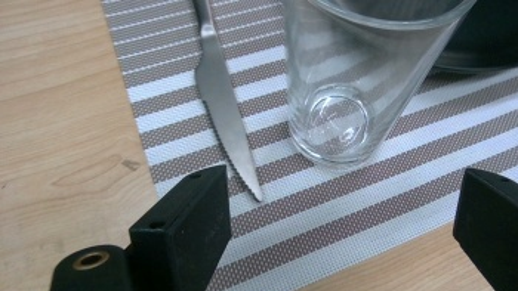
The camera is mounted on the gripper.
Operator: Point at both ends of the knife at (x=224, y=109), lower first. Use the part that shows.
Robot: (x=251, y=203) and (x=194, y=0)
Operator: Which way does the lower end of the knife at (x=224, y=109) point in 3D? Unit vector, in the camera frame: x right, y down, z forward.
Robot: (0.26, 0.85, -0.45)
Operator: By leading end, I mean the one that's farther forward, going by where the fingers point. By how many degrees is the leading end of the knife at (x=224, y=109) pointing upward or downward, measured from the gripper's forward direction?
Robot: up by 53°
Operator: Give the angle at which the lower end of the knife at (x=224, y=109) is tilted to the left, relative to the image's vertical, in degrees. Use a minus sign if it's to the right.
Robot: -16
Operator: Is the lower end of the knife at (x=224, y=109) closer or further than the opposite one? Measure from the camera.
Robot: closer
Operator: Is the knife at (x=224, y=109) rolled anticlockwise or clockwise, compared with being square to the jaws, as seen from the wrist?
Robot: anticlockwise
